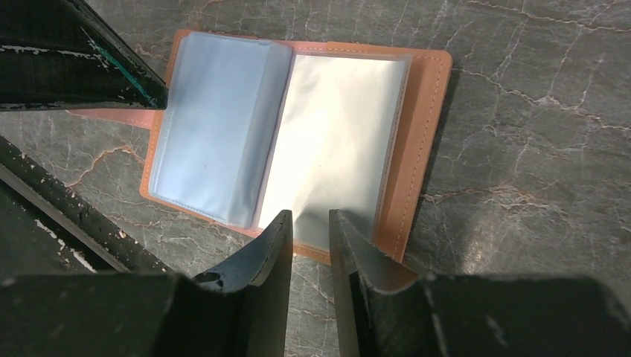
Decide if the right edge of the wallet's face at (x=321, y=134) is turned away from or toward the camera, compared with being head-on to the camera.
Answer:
toward
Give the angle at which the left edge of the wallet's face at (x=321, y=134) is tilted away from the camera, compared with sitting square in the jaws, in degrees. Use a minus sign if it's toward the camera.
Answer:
17
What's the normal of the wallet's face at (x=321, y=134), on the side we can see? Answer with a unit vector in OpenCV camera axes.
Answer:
[-0.29, -0.02, -0.96]
